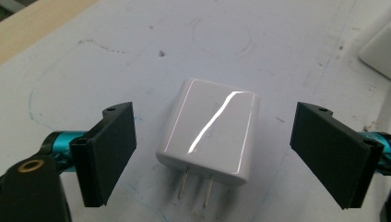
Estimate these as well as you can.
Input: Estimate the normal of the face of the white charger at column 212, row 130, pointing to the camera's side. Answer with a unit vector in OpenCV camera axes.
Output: (0.00, -0.48, -0.88)
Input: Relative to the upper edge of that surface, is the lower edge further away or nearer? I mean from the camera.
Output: nearer
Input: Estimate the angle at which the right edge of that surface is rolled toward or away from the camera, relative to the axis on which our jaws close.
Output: 0°
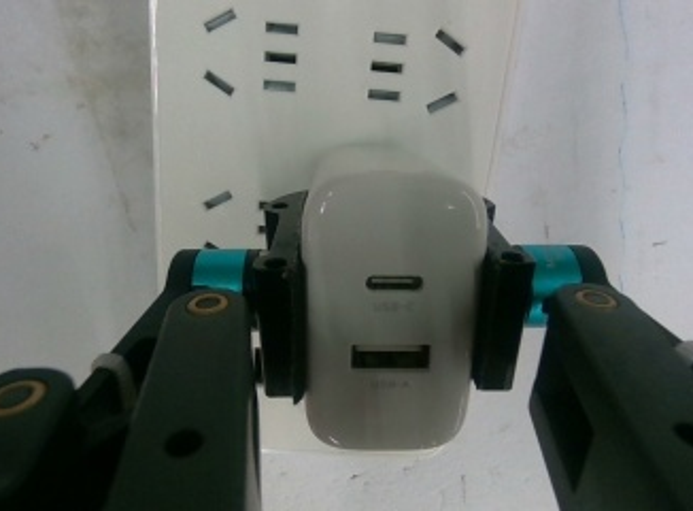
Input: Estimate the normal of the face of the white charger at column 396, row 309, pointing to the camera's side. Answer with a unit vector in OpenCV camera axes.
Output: (0.02, 0.28, -0.96)
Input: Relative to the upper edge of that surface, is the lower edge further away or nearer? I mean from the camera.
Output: further away
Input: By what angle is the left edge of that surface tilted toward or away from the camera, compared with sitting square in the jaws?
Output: 0°
